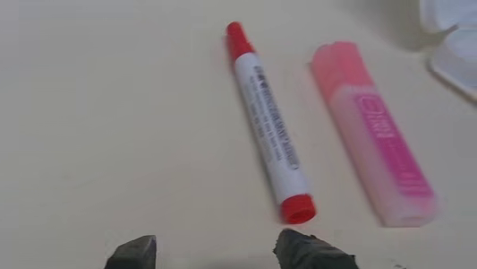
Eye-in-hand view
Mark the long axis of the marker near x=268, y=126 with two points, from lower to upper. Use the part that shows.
x=303, y=222 and x=230, y=23
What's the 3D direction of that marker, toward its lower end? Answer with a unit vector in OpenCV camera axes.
x=0.23, y=0.72, z=-0.65
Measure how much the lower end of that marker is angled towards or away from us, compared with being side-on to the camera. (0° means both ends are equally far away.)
44 deg towards
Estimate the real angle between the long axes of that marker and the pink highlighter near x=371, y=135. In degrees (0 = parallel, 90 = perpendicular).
3 deg
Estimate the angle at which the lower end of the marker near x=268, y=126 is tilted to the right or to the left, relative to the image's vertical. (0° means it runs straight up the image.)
20 deg right
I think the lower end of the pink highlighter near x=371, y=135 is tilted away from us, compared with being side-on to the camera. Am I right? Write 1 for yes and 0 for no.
0
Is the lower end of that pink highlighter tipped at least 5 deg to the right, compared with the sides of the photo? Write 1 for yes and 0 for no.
1
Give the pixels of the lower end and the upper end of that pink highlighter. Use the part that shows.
x=414, y=228 and x=328, y=42
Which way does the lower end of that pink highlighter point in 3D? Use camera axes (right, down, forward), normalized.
x=0.17, y=0.74, z=-0.65
